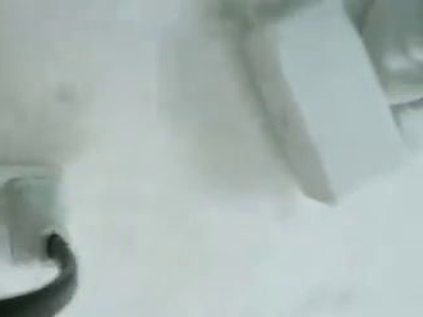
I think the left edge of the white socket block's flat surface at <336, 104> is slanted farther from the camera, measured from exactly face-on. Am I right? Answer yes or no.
no
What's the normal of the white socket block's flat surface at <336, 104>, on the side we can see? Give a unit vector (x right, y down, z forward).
(0.25, -0.03, -0.97)
